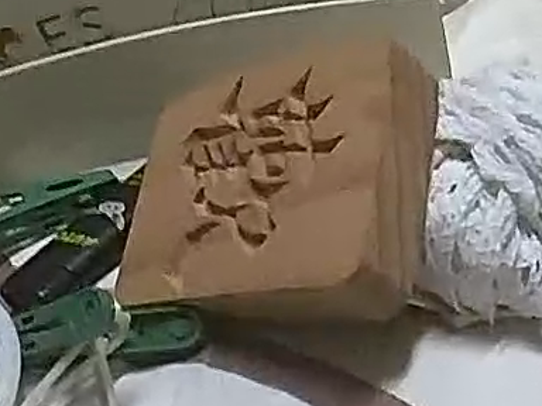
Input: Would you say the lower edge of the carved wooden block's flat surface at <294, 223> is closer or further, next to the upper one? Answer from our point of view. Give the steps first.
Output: Normal (right, down, forward): (-0.66, -0.46, -0.59)
Result: closer
